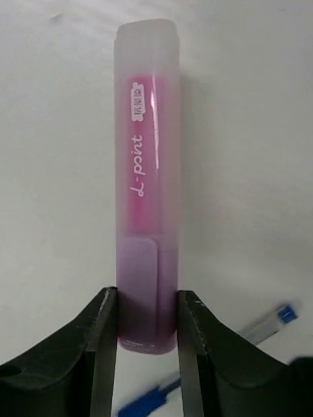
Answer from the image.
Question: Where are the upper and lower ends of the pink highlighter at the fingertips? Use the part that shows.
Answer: [143, 20] and [153, 353]

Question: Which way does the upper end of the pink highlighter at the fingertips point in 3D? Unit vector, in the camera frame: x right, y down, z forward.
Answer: x=-0.03, y=-1.00, z=-0.02

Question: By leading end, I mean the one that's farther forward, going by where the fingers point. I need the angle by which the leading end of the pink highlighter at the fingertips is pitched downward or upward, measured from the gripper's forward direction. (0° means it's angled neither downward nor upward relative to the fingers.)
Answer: Upward by 47°.

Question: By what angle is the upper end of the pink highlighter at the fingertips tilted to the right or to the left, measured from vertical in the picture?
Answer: To the left by 2°.

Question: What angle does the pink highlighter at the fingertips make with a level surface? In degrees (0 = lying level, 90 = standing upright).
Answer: 11°.

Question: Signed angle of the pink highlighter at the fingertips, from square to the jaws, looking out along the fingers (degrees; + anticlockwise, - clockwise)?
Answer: 2

